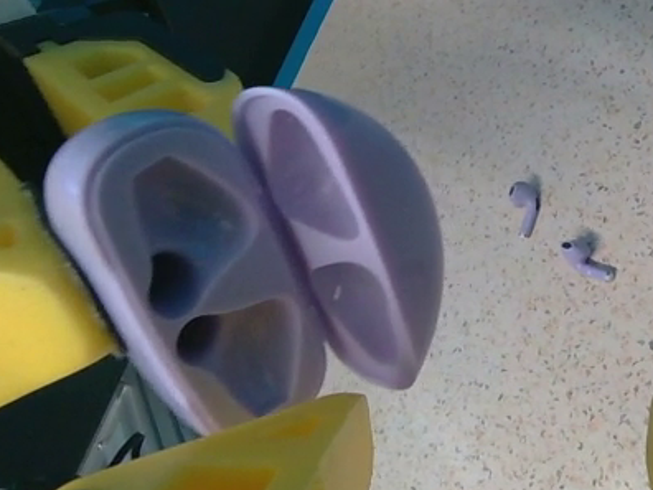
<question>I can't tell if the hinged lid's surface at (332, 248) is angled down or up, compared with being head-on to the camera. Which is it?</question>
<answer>Down</answer>
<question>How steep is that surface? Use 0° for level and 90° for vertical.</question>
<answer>45 deg</answer>
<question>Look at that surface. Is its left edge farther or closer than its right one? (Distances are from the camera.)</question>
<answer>Farther</answer>
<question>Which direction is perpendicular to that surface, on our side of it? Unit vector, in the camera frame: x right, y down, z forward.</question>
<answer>[-0.70, 0.47, -0.54]</answer>
